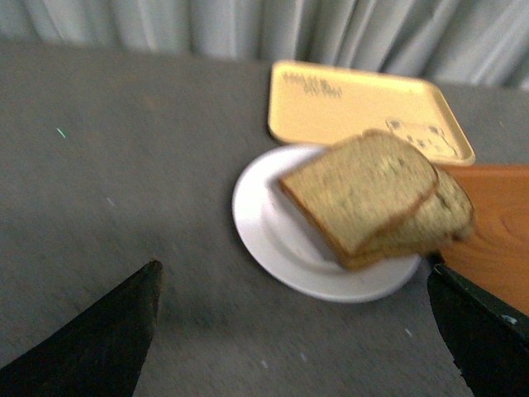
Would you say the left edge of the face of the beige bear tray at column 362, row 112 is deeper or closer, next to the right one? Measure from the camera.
Closer.
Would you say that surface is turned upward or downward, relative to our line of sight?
Up.
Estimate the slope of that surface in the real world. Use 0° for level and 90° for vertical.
2 degrees.
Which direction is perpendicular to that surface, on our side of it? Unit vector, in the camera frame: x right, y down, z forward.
x=0.12, y=-0.66, z=-0.74
